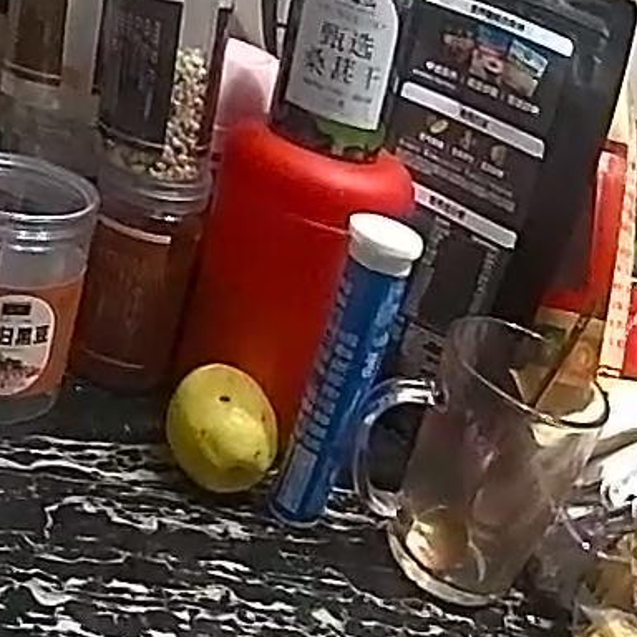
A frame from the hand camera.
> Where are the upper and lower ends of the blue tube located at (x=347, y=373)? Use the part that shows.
(x=391, y=218) and (x=294, y=526)
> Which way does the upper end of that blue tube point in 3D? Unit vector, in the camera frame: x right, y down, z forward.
[0.28, -0.88, -0.38]
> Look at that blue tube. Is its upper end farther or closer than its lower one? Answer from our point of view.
closer
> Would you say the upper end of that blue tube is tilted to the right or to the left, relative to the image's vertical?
right
